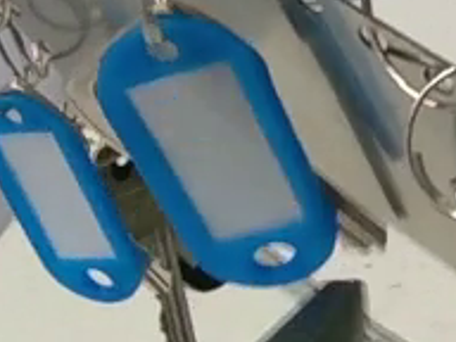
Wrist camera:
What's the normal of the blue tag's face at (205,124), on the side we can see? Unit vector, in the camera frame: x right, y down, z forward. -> [-0.23, 0.52, -0.82]
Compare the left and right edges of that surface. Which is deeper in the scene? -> left
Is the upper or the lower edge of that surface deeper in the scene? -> lower
